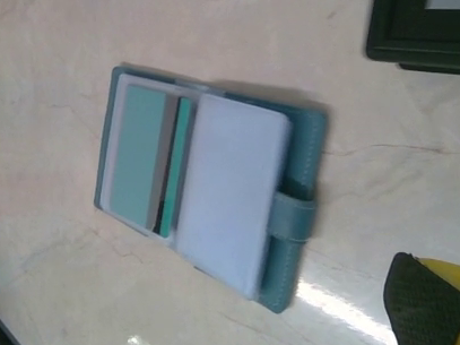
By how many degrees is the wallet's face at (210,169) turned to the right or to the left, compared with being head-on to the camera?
41° to the left
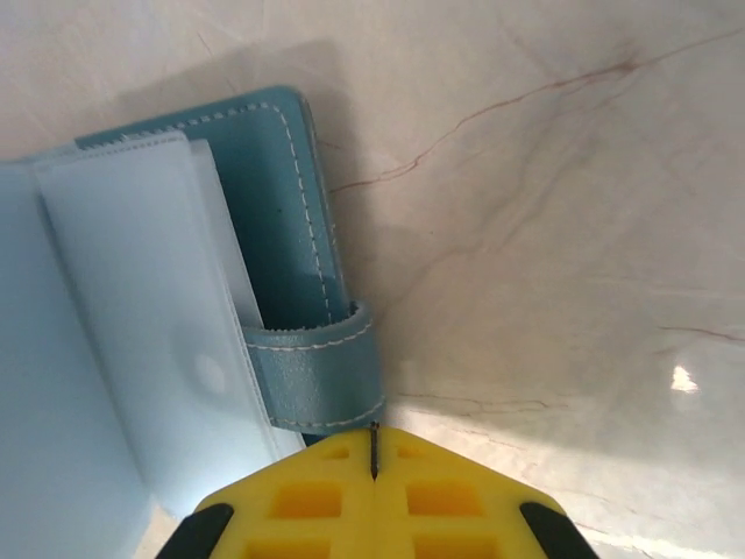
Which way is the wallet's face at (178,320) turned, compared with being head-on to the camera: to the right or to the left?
to the left
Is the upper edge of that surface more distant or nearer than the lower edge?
nearer
